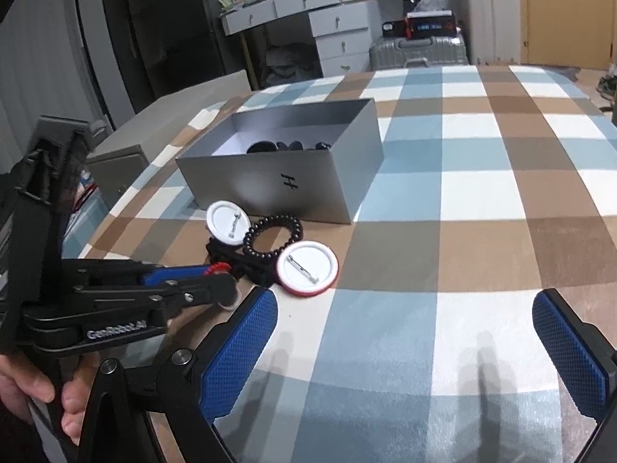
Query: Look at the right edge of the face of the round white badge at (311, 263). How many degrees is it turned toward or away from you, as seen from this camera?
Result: 3 deg toward.
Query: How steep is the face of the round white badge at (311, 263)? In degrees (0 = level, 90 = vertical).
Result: 18 deg.
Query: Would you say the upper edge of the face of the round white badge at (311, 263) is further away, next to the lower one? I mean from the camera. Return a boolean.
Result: True
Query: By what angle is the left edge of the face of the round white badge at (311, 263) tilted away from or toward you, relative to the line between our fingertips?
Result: 11 deg toward.
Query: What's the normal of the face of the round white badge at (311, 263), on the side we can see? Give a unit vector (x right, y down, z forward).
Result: x=-0.05, y=-0.64, z=-0.77
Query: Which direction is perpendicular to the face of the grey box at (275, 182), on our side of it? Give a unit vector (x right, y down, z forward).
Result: x=-0.43, y=0.69, z=-0.59
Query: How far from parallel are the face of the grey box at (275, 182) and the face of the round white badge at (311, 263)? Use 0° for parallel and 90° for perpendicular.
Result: 88 deg.
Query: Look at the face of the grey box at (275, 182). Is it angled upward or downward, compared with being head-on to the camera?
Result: Down.
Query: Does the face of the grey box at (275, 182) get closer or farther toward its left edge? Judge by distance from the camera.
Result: Farther.
